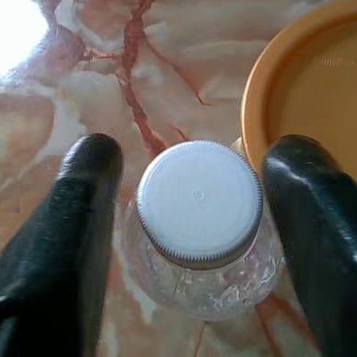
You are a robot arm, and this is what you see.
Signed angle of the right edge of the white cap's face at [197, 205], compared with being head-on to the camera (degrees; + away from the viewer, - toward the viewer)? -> -3
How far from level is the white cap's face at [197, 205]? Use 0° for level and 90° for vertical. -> 6°
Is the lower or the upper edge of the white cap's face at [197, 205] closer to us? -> The lower edge
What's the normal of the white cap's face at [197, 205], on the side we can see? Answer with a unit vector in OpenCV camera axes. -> [-0.10, -0.33, -0.94]
